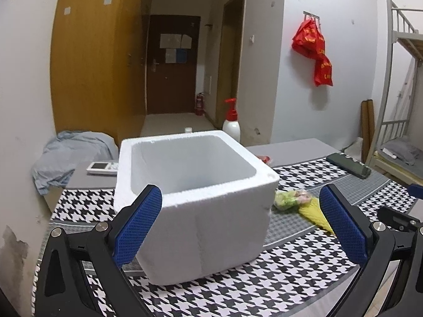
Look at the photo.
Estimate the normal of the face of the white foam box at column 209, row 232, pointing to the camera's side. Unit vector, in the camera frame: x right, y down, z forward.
(0.38, 0.44, -0.82)
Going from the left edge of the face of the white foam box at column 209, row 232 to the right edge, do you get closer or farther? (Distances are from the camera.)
Farther.
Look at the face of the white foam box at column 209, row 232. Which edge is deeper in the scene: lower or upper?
The lower edge.
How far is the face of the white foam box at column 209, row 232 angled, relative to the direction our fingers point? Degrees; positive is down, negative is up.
6
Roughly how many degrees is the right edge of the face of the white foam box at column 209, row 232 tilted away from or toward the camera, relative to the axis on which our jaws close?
Away from the camera by 29 degrees.
